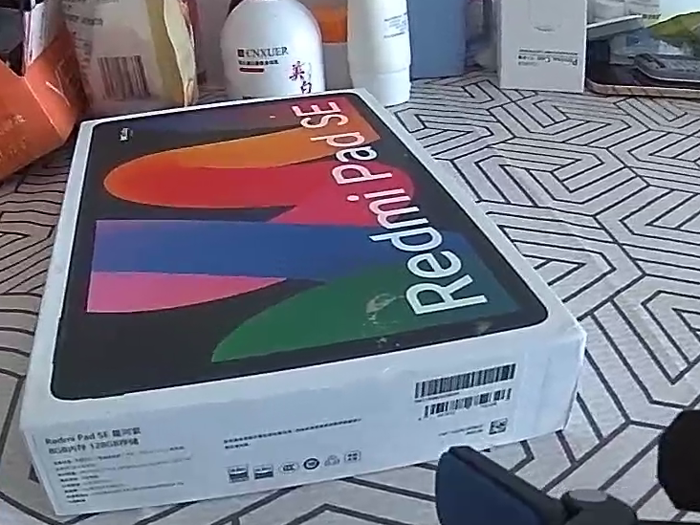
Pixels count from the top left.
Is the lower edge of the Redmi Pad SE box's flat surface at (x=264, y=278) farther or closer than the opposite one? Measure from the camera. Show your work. Normal (right, down, forward): x=-0.01, y=-0.86, z=-0.52
Result: Closer.
